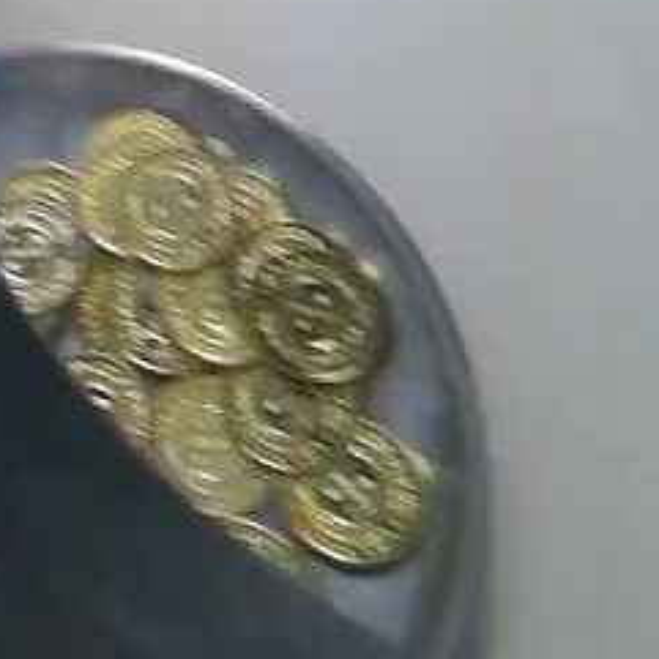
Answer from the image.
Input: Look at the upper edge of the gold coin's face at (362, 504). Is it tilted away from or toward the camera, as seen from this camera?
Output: away
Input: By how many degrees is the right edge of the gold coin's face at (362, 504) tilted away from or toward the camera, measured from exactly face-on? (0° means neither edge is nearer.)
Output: toward by 1°
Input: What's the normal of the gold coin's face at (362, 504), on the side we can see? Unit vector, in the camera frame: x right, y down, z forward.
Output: [-0.04, -0.25, -0.97]
